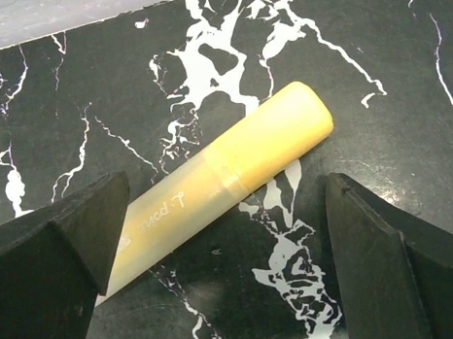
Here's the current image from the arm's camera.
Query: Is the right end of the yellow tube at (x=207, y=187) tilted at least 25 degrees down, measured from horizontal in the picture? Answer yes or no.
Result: No.
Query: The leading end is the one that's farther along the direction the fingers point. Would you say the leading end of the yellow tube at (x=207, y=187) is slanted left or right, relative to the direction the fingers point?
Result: Right.
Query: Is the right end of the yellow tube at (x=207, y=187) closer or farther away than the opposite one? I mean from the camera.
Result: Closer.
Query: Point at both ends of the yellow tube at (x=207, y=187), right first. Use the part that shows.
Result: (x=317, y=96) and (x=85, y=288)
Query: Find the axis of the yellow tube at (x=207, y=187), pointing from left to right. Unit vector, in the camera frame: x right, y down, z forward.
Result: x=0.76, y=-0.63, z=-0.14
